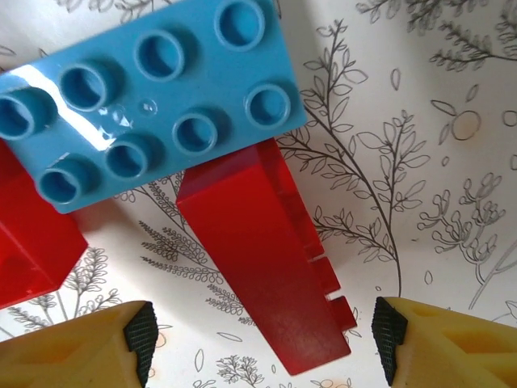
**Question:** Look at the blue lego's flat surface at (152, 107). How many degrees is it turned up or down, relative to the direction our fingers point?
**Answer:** 0°

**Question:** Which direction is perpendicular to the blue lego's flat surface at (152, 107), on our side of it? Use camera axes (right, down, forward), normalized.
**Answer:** x=0.07, y=0.42, z=-0.90

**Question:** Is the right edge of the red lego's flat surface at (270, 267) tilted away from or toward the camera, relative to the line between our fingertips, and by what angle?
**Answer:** Away from the camera by 3°

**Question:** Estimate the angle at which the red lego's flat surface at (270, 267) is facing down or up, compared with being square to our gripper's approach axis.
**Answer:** Down by 2°

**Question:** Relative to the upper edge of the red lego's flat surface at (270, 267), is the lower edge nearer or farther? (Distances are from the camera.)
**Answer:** Farther

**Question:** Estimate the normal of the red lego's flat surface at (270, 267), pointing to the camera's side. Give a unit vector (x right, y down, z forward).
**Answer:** x=0.06, y=0.45, z=-0.89

